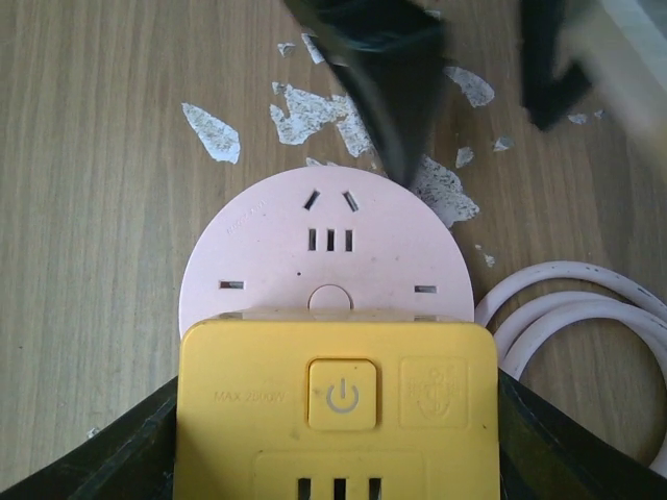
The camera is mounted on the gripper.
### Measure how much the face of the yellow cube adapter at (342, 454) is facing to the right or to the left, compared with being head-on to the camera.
right by 3 degrees

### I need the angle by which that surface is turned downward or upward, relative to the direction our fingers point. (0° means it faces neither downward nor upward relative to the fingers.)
up by 33 degrees

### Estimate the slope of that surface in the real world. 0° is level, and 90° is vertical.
3 degrees

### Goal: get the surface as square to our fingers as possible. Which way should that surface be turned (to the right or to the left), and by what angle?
turn it left by 3 degrees

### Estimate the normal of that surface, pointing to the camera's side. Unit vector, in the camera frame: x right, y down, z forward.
[0.03, -0.13, -0.99]

